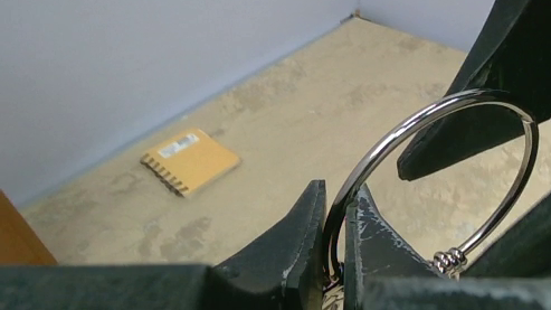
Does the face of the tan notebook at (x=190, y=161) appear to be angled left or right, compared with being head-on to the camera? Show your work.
Normal (right, down, forward): x=-0.09, y=-0.74, z=-0.67
Result: left
